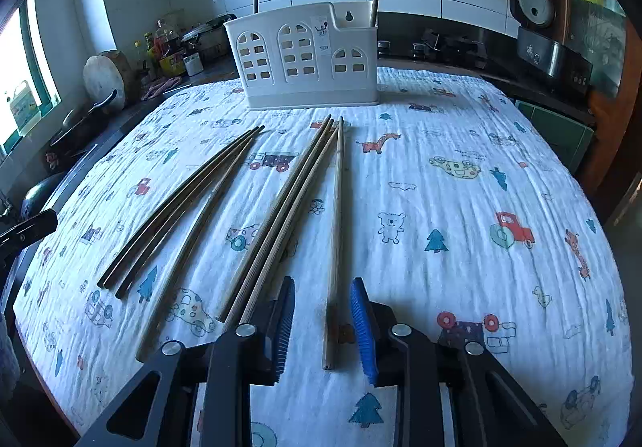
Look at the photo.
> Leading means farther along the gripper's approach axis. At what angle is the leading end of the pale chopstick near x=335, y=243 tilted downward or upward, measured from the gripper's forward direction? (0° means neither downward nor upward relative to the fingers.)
upward by 38°
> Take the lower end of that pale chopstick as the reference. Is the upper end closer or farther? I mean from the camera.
farther
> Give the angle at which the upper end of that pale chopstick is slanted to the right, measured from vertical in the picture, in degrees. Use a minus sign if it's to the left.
3
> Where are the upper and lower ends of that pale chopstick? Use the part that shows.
x=340, y=117 and x=328, y=369
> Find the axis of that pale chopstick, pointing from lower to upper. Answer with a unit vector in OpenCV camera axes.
x=0.08, y=-0.79, z=0.61
